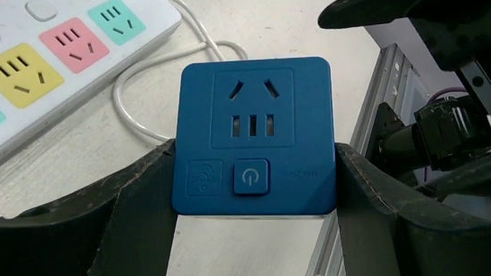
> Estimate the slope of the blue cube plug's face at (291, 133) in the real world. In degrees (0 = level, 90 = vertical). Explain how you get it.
Normal (right, down, forward): x=-0.18, y=-0.25, z=-0.95
Up: x=0.61, y=-0.32, z=-0.73
Result: 48 degrees.
